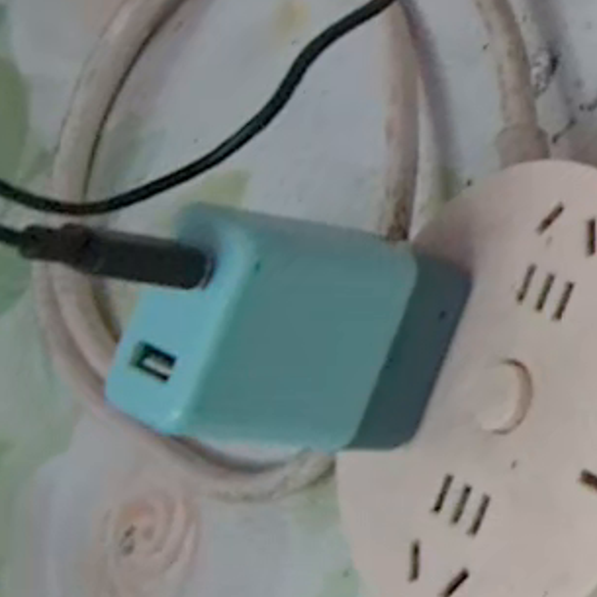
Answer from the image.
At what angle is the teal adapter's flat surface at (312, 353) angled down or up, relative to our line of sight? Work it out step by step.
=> Normal (right, down, forward): (0.47, 0.26, -0.85)
Result: Down by 18 degrees.
